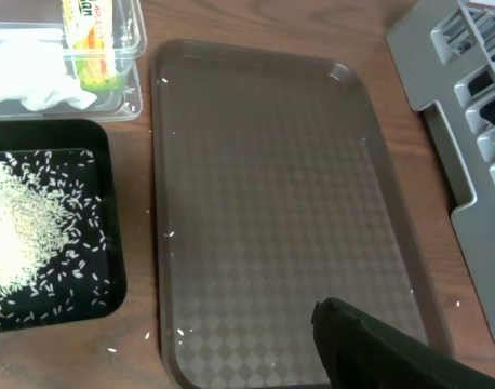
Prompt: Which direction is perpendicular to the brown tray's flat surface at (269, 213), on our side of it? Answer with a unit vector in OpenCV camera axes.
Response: [0.41, -0.39, -0.82]

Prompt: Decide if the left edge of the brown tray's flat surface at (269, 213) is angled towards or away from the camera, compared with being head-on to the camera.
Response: Towards the camera

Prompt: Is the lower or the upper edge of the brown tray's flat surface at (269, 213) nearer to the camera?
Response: The lower edge

